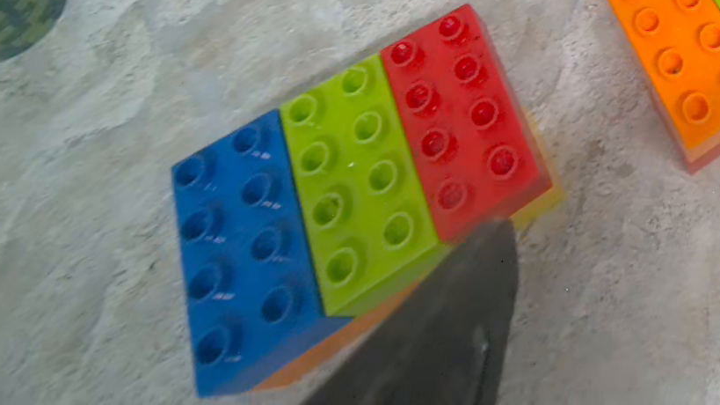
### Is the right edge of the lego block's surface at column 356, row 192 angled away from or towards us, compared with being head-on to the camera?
towards

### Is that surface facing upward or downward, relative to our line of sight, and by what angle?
up by 14 degrees

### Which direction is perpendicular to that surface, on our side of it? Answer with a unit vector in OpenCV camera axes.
x=-0.44, y=-0.21, z=-0.87

